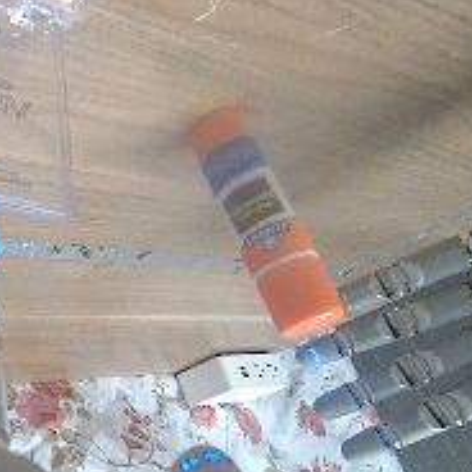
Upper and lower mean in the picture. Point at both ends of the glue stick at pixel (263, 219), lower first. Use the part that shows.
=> (321, 331) and (208, 113)
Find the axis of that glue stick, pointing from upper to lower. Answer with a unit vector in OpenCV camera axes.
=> [0.41, 0.86, -0.31]
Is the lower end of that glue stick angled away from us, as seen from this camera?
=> no
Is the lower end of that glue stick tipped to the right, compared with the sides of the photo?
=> yes
